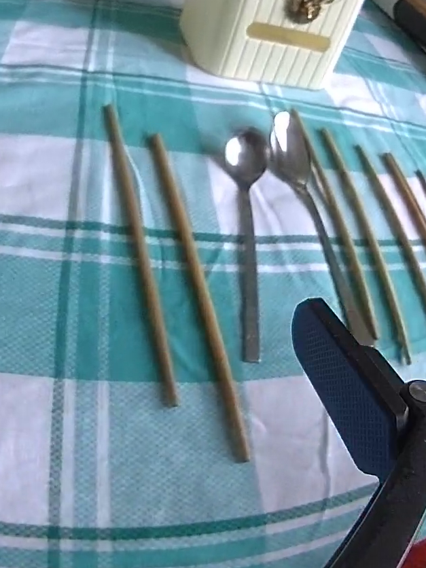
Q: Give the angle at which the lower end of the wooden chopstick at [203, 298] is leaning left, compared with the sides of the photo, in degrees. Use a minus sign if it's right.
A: -16
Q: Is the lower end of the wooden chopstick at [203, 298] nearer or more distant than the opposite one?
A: Nearer.
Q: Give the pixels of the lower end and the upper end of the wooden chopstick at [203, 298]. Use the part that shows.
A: [246, 461] and [154, 134]
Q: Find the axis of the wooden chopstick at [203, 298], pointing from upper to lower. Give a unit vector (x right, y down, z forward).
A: x=0.27, y=0.86, z=-0.42
